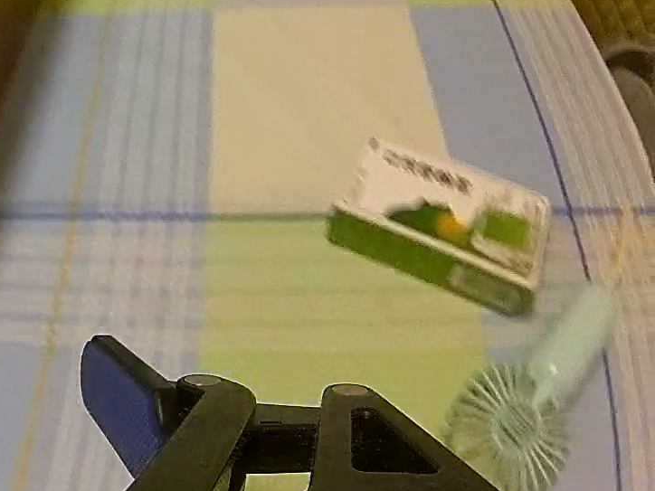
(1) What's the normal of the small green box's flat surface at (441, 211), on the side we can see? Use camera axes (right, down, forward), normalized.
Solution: [0.12, -0.52, -0.85]
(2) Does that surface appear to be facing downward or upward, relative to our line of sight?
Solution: Up.
